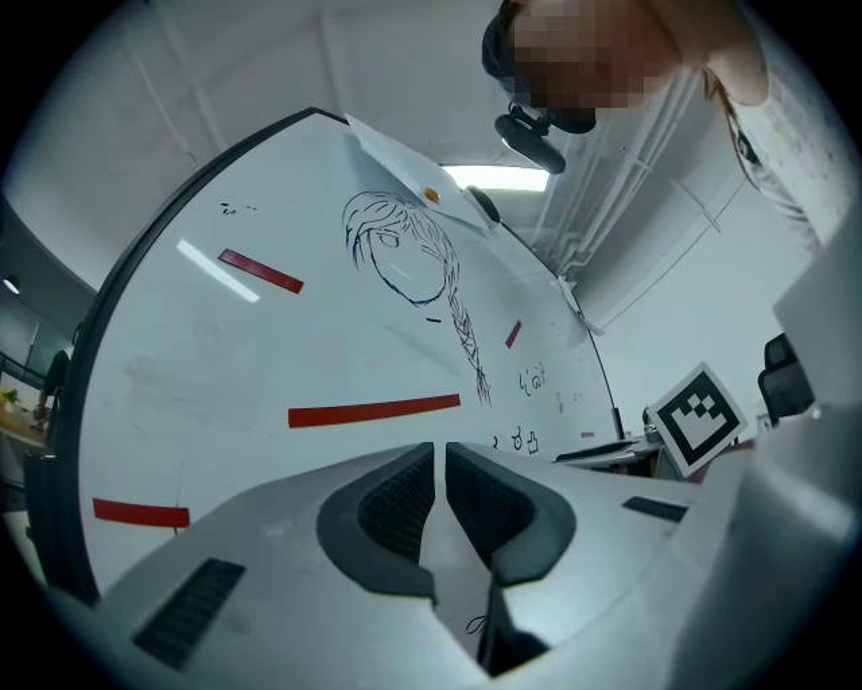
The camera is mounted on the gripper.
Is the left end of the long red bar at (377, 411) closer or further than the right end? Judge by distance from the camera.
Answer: closer
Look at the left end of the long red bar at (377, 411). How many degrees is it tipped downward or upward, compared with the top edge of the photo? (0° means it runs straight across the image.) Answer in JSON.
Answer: {"direction": "down", "degrees": 6}
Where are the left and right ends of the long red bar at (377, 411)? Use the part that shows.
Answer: (288, 419) and (459, 399)
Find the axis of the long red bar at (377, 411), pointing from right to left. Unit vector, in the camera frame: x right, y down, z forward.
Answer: x=-0.78, y=-0.06, z=-0.62
